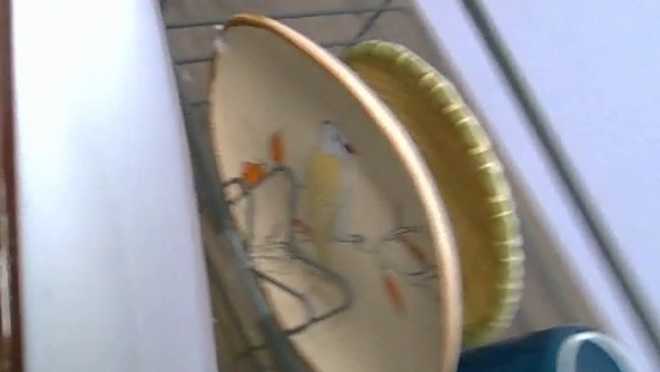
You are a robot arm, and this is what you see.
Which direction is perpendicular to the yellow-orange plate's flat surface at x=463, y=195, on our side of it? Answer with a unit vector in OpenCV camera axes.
x=-0.86, y=0.38, z=-0.35
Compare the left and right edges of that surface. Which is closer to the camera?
right
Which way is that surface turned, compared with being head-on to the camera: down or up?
down
